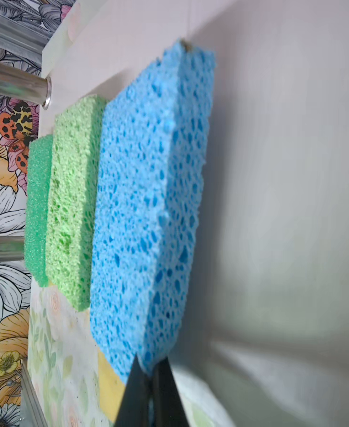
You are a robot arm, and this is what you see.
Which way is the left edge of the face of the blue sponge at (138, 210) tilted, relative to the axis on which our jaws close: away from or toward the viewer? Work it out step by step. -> Normal (right, down, forward): (-0.80, -0.06, -0.59)
Line between the fingertips: (0.99, 0.00, 0.11)
Result: away
